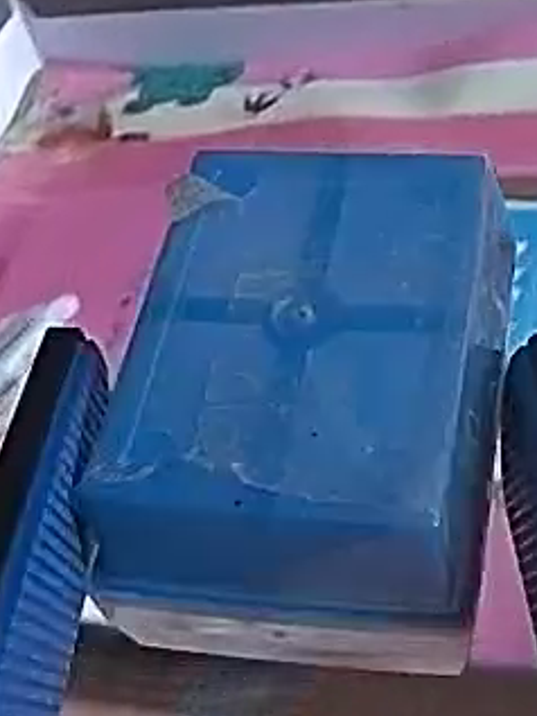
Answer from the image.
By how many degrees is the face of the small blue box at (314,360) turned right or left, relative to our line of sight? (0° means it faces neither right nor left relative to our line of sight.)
2° left

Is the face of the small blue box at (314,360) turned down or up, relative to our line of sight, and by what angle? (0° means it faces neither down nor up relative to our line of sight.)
34° up

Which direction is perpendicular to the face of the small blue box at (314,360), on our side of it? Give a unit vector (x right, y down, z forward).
(-0.06, -0.56, -0.83)

